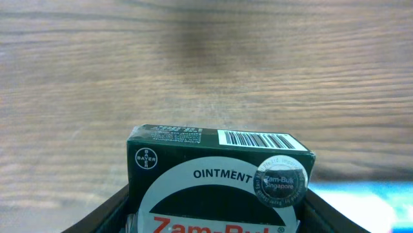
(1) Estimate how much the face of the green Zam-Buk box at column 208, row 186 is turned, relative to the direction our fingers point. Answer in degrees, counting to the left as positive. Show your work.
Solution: Normal (right, down, forward): (-0.02, 0.15, -0.99)
Fingers: (0.01, -0.44, 0.90)
Result: 1
